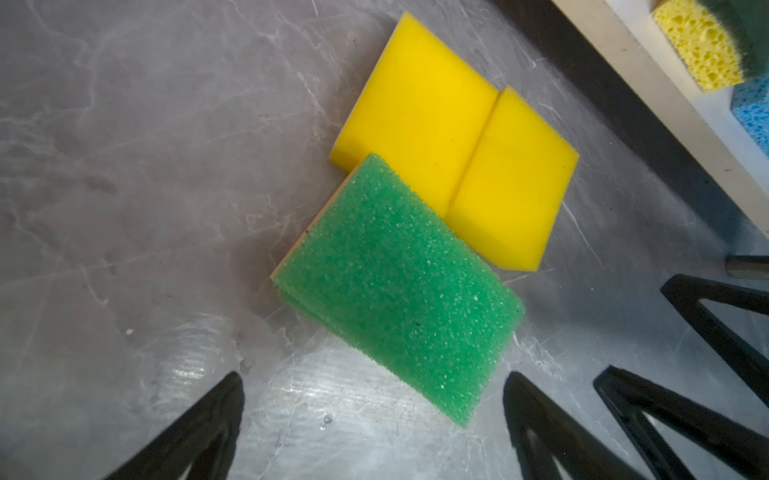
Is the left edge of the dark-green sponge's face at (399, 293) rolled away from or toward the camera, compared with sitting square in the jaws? Toward
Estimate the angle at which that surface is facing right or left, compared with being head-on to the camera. 24° right
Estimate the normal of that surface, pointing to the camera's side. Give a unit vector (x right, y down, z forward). (0.35, -0.01, -0.94)
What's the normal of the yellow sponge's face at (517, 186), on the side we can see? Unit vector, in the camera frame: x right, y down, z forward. (0.32, -0.02, -0.95)
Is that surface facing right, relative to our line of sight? Yes
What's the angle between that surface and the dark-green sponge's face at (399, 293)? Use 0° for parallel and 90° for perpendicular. 2°
